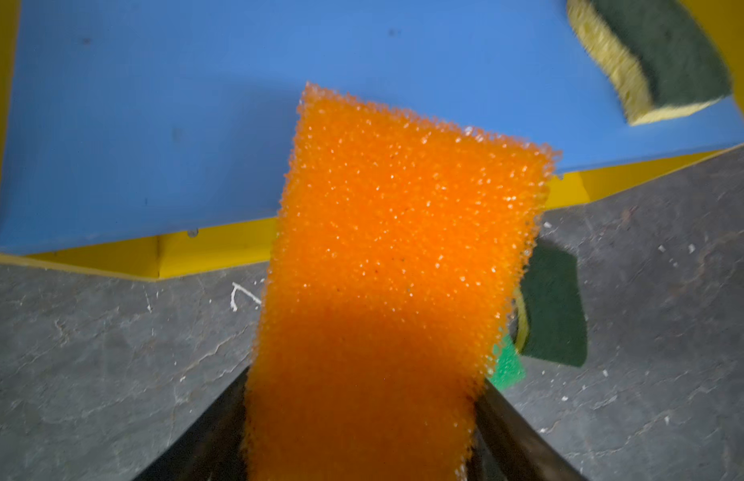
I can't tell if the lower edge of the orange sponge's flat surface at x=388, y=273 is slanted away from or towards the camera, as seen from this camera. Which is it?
away from the camera
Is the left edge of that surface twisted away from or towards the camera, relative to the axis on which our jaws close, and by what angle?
1° away from the camera
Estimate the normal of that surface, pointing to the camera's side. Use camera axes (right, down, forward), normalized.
[0.04, 0.08, -1.00]
